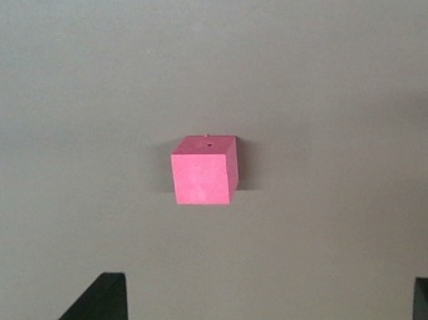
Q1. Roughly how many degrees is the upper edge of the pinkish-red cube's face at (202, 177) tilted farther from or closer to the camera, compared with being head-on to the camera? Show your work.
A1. Normal (right, down, forward): [-0.22, 0.36, -0.91]
Result: closer by 24°

